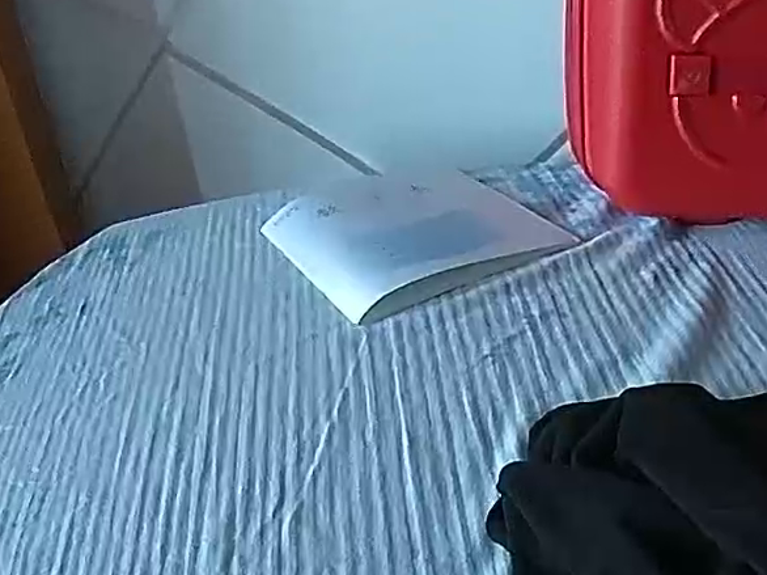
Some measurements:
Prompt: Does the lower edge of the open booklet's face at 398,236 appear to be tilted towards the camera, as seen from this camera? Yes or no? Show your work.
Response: Normal (right, down, forward): x=-0.09, y=-0.87, z=-0.49
Result: yes

